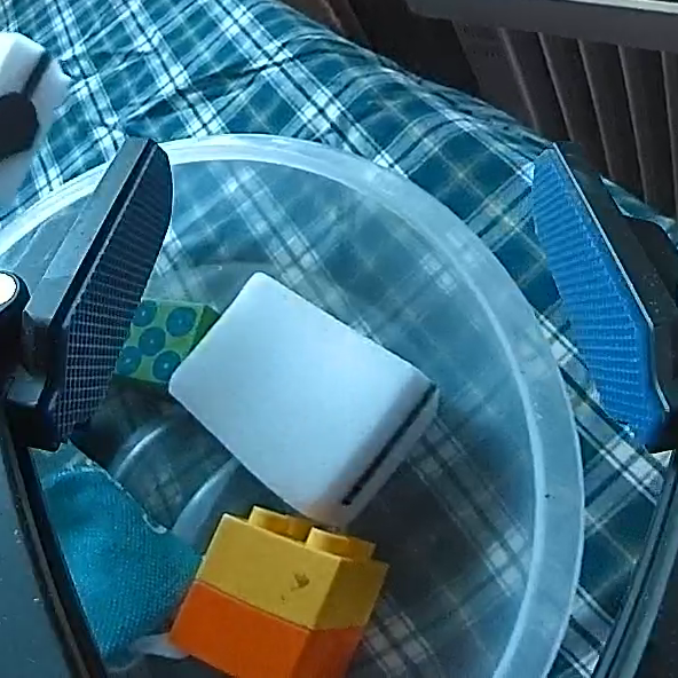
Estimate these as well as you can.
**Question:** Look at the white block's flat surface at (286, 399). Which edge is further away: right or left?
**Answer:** left

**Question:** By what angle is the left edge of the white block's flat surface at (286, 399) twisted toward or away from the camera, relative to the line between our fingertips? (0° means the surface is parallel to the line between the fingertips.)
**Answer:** away by 24 deg

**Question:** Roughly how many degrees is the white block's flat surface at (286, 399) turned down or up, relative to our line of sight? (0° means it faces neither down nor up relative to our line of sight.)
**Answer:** up by 16 deg

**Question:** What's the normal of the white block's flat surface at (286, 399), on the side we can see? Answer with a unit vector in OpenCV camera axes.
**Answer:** [-0.41, -0.31, -0.86]

